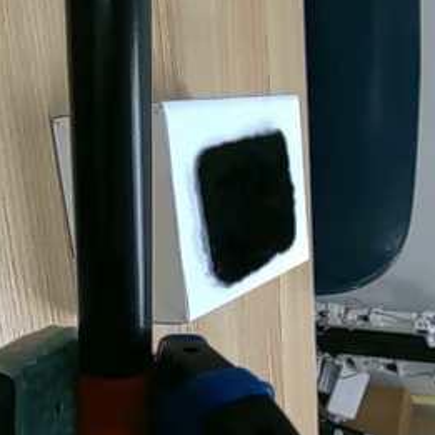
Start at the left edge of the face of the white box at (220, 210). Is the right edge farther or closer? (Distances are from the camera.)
farther
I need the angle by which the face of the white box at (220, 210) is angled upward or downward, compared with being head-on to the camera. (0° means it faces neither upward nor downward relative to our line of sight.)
upward by 2 degrees
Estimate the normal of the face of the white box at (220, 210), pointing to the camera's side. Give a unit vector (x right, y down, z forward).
x=0.78, y=-0.01, z=-0.63
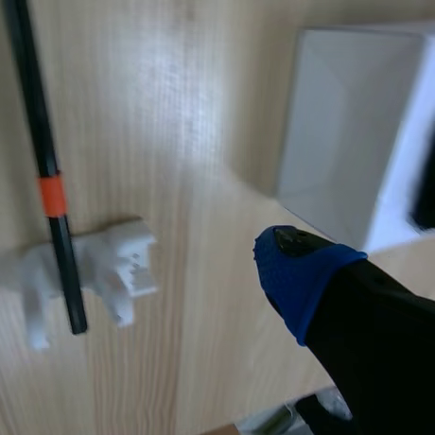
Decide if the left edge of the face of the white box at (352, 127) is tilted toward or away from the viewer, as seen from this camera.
away from the viewer
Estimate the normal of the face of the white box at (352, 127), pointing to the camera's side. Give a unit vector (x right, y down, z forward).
x=-0.88, y=0.20, z=-0.43
